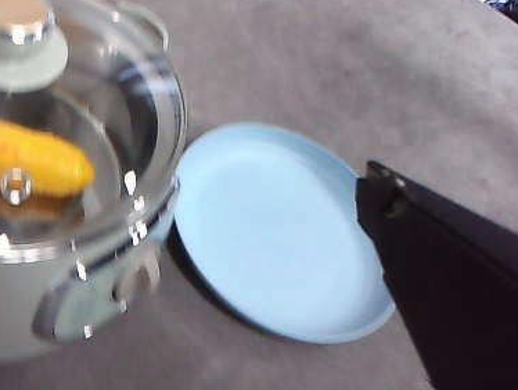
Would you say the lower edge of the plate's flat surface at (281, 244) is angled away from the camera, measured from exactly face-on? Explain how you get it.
Normal (right, down, forward): (0.36, -0.58, -0.73)
Result: no
